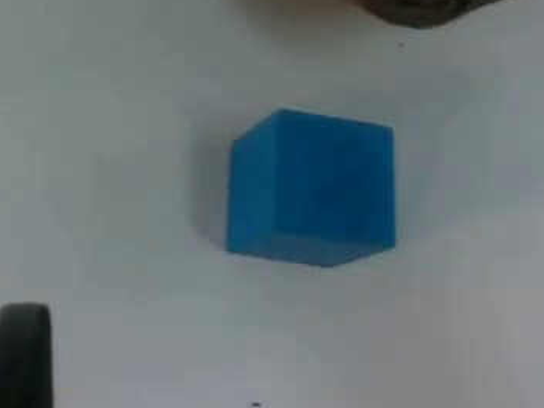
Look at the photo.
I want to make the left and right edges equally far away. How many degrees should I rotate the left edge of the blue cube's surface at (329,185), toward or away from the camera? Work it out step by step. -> Normal (right, down, forward): [0.37, -0.23, -0.90]
Result: turn it 25° away from the camera
